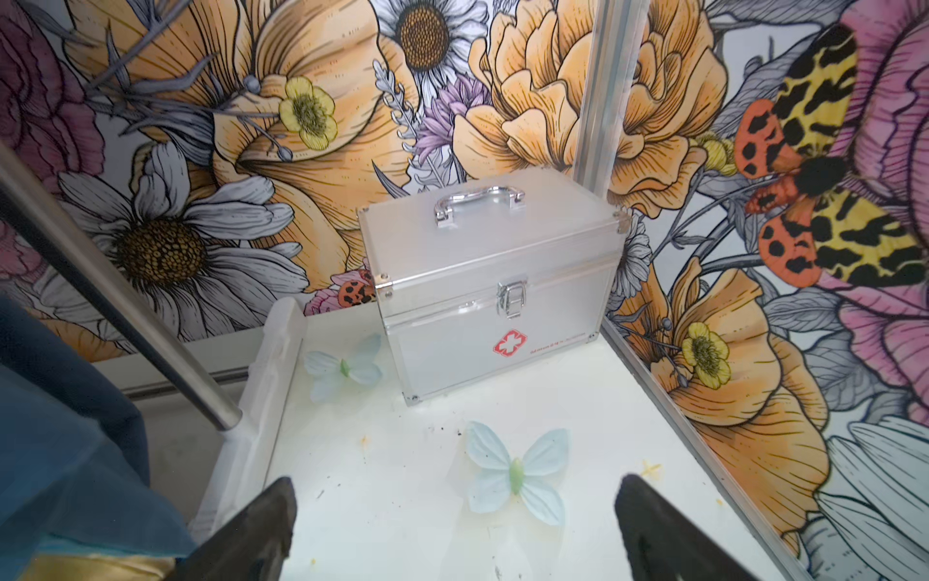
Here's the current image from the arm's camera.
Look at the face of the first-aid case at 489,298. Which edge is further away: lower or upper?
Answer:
The lower edge
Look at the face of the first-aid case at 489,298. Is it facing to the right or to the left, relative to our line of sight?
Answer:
To the right
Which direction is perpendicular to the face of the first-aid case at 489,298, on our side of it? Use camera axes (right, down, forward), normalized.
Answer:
x=0.34, y=0.57, z=-0.75
